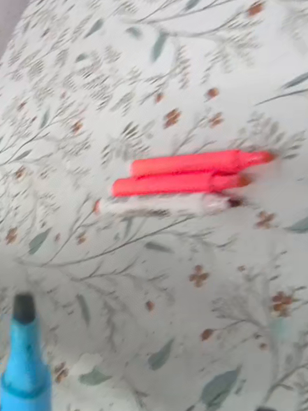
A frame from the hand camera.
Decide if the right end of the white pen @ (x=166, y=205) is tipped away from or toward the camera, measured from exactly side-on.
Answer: Toward.
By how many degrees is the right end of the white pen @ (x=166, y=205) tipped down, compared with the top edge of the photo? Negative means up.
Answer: -2
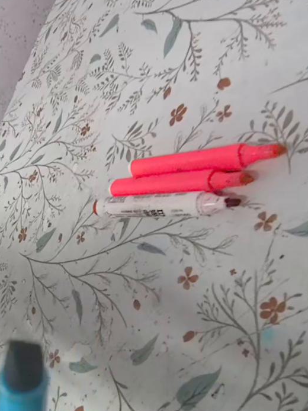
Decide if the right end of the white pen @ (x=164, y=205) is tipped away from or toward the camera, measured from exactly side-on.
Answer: Toward.
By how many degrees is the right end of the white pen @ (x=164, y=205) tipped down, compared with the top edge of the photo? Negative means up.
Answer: -3
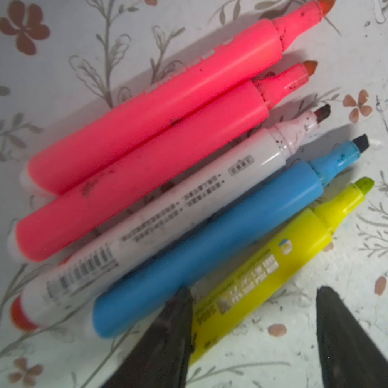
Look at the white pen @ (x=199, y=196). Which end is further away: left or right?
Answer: Left.
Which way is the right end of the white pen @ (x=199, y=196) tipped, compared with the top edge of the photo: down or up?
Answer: Up.
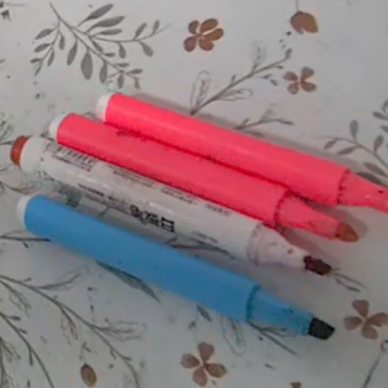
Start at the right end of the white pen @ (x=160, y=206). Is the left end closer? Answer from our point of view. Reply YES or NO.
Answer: NO
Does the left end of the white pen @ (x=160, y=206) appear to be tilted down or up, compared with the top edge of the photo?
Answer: Up.
